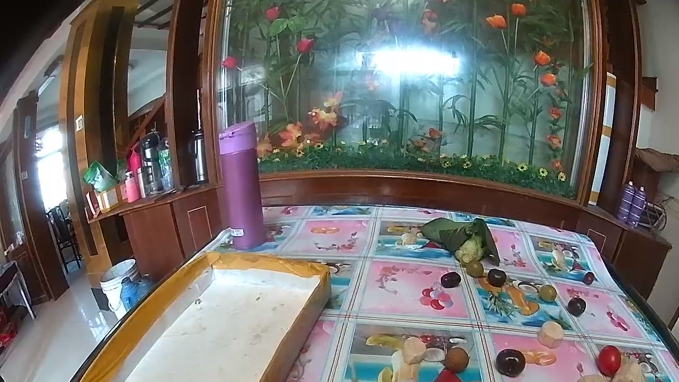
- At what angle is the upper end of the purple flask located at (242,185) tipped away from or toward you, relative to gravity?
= away by 1 deg
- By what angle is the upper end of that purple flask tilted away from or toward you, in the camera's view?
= toward by 9 deg
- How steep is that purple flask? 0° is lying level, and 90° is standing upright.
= 89 deg
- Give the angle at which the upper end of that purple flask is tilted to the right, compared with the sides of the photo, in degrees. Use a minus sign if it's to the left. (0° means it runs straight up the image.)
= -6
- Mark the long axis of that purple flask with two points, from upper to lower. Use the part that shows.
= (237,122) and (250,249)
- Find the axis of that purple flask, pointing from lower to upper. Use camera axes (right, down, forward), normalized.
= (-0.02, -0.98, -0.20)
